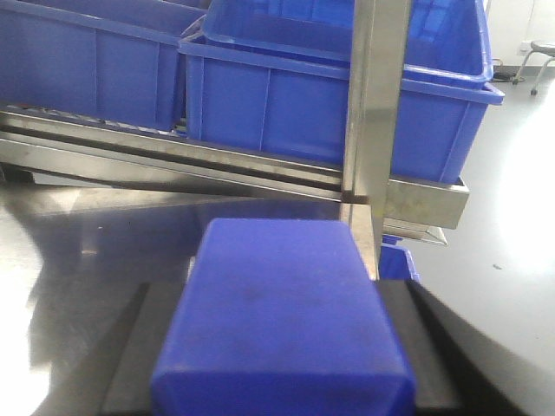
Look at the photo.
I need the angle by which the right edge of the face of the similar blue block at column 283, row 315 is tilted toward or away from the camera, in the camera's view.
1 deg toward the camera
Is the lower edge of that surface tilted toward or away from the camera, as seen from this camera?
Toward the camera
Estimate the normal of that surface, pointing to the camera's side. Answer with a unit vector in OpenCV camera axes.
x=-0.01, y=-0.90, z=-0.44
